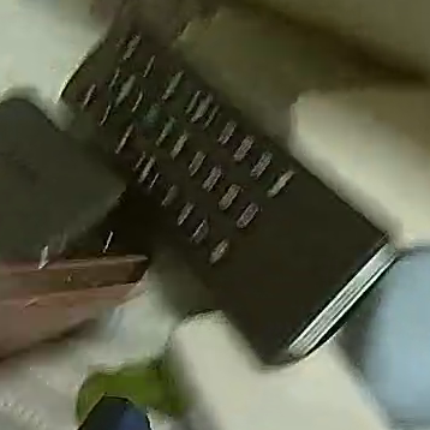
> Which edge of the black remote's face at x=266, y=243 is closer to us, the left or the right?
the right edge
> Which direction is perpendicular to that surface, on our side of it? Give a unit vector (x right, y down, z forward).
[-0.57, -0.37, -0.74]
